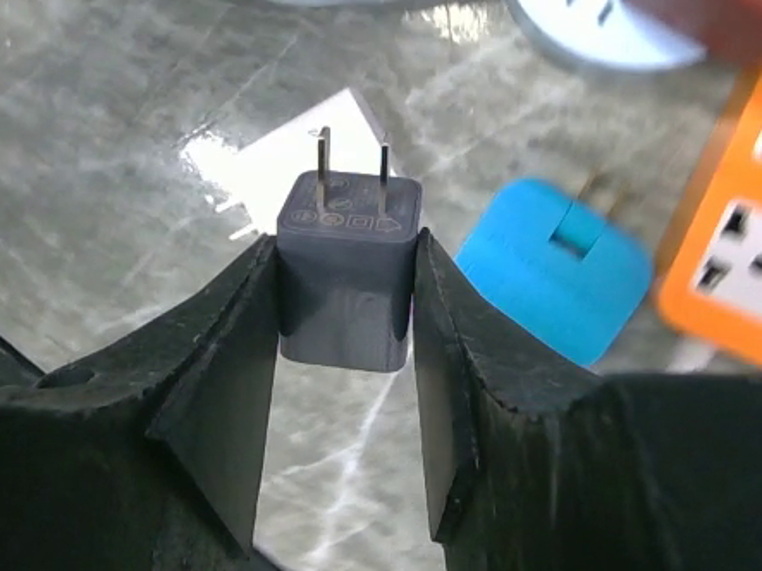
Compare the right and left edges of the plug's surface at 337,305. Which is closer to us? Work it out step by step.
Normal (right, down, forward): (-0.12, 0.58, -0.81)
Result: right
